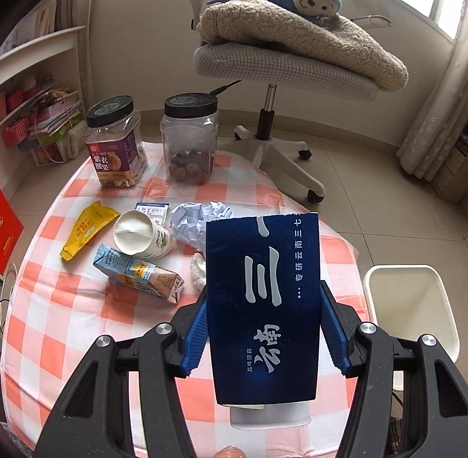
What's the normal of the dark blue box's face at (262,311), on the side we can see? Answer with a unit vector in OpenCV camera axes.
(-0.14, -0.15, -0.98)
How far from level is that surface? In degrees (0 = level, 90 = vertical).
32°.
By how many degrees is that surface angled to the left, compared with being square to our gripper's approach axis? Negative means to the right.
0
